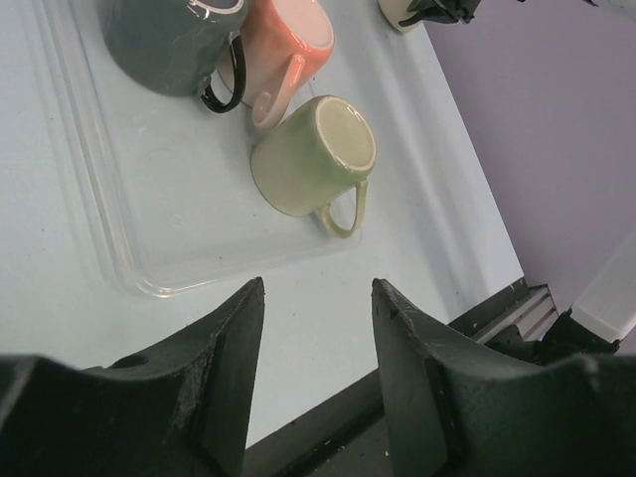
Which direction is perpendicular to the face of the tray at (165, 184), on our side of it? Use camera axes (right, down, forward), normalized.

[0.64, -0.31, -0.70]

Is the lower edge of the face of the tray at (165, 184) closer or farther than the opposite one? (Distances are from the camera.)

closer

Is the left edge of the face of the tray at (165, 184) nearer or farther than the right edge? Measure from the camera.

nearer

